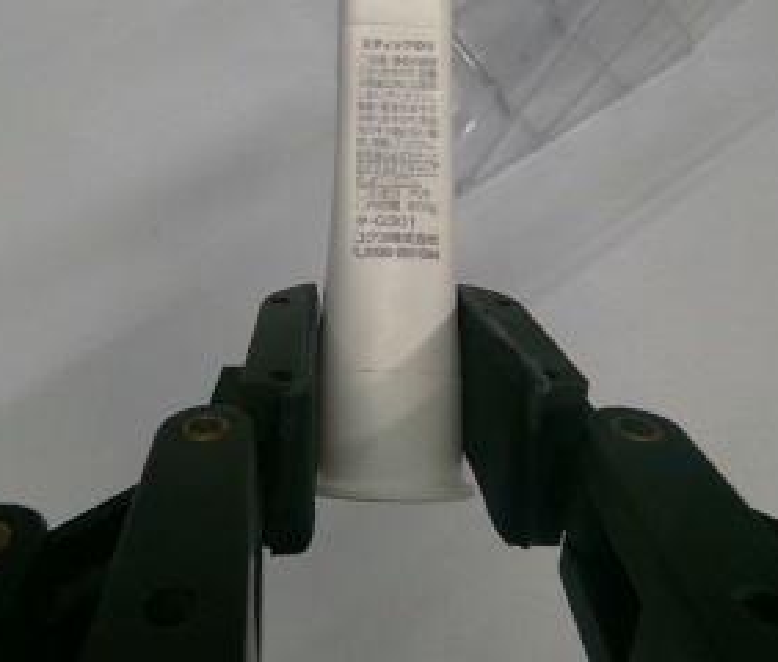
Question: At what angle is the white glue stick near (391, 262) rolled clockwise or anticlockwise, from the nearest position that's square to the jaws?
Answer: Clockwise by 2 deg

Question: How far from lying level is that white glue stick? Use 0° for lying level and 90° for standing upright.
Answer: 8 deg

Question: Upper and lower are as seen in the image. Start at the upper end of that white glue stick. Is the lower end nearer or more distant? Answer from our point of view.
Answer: Nearer

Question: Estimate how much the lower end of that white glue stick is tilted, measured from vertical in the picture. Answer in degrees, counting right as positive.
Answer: -2

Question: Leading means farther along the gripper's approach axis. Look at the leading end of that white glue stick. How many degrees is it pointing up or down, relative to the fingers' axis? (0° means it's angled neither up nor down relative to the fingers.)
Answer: Up by 67 deg

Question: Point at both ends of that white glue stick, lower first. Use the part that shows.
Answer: (384, 501) and (398, 0)

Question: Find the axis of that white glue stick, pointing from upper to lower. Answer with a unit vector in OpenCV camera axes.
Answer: x=-0.03, y=1.00, z=-0.09

